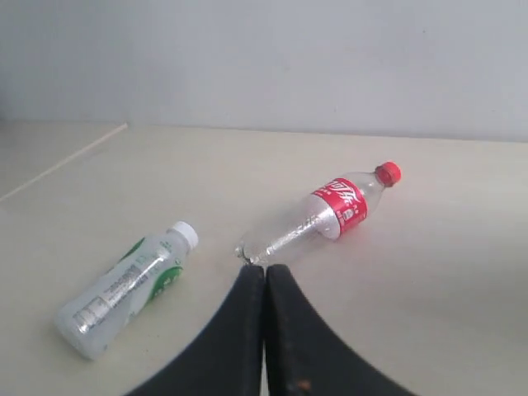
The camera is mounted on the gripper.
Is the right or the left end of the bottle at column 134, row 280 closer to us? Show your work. Ends: right column 191, row 226; left column 69, row 342
Axis, left to right (right, down, forward): x=0.55, y=-0.58, z=0.60
Result: The left end.
